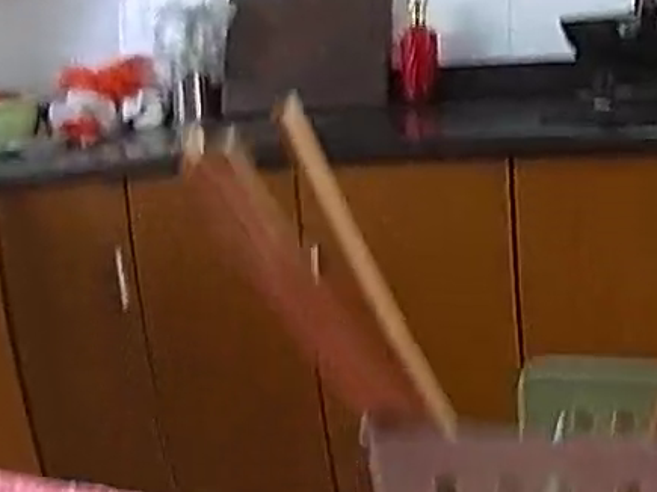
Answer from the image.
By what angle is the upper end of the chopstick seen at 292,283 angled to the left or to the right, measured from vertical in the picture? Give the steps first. Ends: upper 192,131; lower 401,429
Result: 35 deg to the left
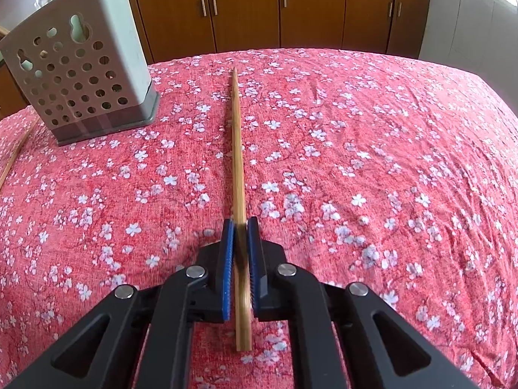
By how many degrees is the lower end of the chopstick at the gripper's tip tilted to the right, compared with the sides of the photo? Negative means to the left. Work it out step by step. Ends: lower 245,351; upper 234,68
Result: 2
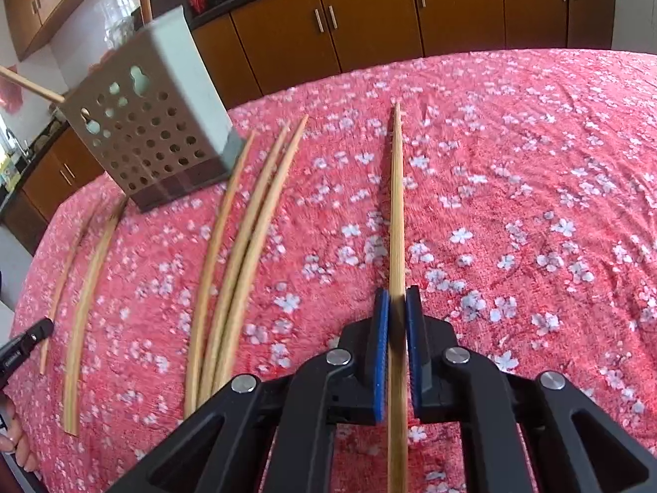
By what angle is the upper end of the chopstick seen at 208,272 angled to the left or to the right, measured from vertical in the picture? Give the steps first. Ends: upper 253,130; lower 190,418
Result: 12 deg to the right
